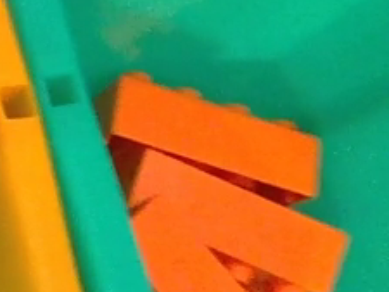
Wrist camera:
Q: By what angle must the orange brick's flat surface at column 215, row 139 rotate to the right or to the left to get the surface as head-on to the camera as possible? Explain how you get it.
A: Normal (right, down, forward): x=0.56, y=-0.33, z=-0.76
Result: turn it to the left by 38 degrees
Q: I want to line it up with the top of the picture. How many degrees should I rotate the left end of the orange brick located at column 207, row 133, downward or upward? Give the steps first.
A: Ends: left column 101, row 95; right column 326, row 176
Result: turn it downward by 20 degrees
